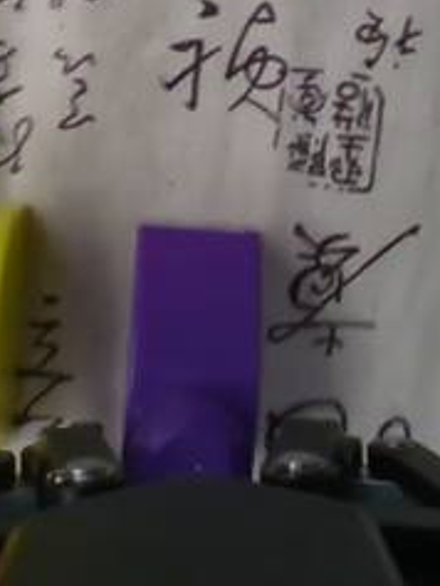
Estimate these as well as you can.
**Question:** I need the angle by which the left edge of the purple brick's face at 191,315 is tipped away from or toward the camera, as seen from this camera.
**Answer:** 0 deg.

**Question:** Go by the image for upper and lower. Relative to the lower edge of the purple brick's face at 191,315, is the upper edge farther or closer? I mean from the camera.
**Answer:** Farther.

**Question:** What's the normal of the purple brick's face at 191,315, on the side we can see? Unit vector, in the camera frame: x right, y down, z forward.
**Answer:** (0.03, -0.34, -0.94)

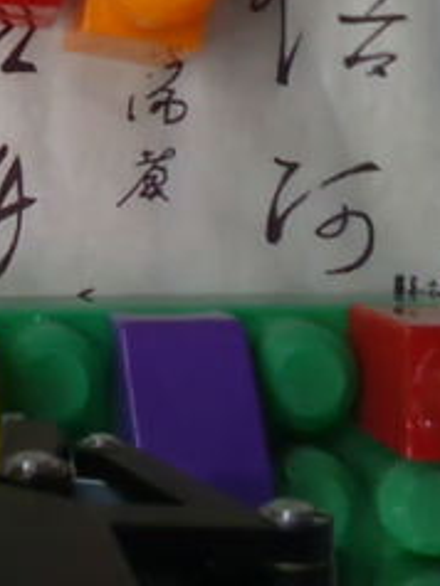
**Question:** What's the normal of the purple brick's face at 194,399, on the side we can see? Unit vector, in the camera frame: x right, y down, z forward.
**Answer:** (0.26, -0.22, -0.94)

